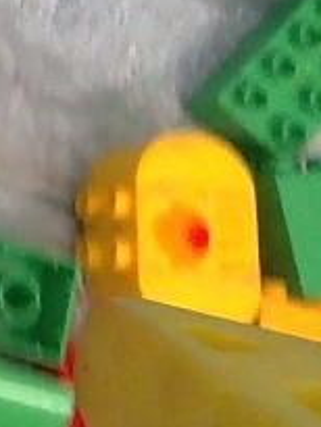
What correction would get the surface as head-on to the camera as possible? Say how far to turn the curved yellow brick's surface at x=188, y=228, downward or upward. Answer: turn it 5 deg downward
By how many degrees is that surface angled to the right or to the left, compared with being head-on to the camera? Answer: 33 deg to the right
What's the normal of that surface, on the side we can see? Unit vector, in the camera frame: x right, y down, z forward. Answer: x=0.53, y=-0.08, z=-0.85
